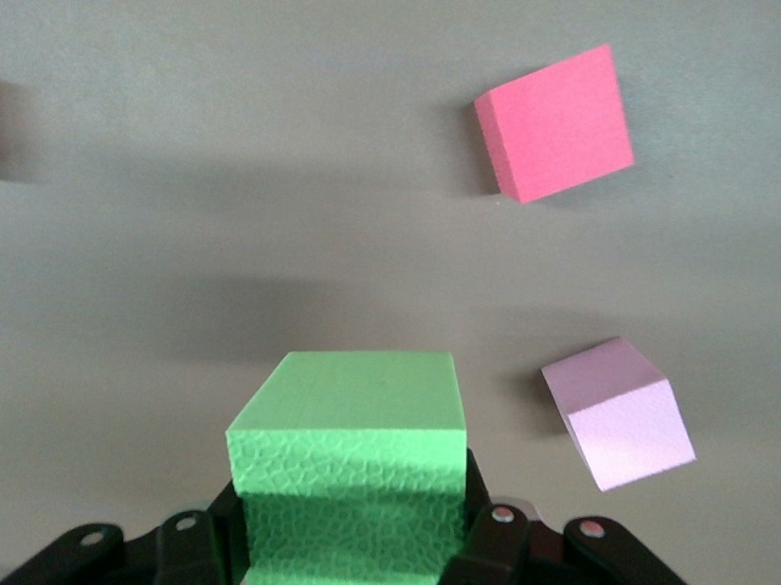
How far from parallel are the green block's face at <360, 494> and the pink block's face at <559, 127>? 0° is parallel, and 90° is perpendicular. 7 degrees.
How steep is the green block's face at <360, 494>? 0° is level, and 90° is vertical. 8 degrees.
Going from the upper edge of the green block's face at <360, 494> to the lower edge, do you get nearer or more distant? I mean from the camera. More distant.
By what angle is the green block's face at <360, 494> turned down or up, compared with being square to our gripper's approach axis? Down by 2 degrees.
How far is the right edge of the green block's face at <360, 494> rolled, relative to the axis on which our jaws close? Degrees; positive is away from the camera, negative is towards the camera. -3
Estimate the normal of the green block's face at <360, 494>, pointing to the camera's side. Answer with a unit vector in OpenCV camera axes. [-0.05, 0.15, -0.99]
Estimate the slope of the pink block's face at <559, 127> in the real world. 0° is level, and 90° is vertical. 1 degree.
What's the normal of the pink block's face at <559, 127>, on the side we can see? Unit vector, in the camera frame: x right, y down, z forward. [-0.08, 0.27, -0.96]
